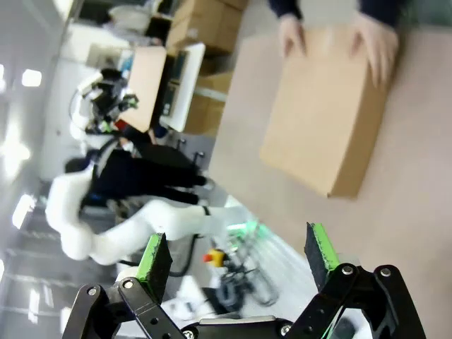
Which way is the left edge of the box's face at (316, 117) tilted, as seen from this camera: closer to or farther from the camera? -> farther
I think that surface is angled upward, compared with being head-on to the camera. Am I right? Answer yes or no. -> yes
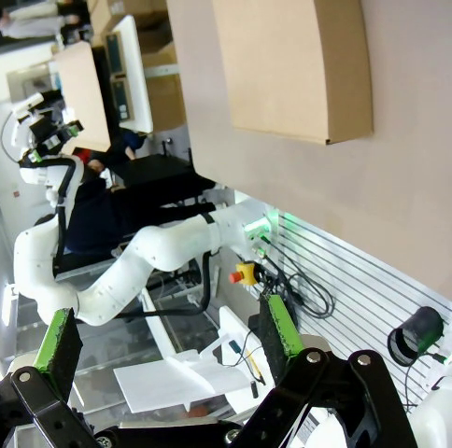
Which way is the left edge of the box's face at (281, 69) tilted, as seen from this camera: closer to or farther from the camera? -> farther
